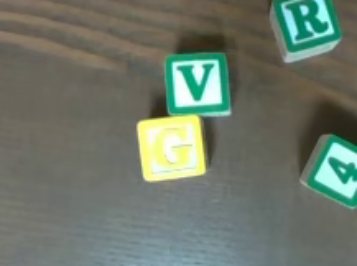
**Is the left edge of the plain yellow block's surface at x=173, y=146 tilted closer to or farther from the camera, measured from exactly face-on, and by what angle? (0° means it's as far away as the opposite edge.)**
farther by 8°

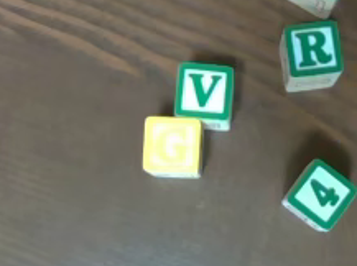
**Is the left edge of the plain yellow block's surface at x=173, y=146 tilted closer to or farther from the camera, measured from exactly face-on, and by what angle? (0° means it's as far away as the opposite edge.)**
farther by 7°

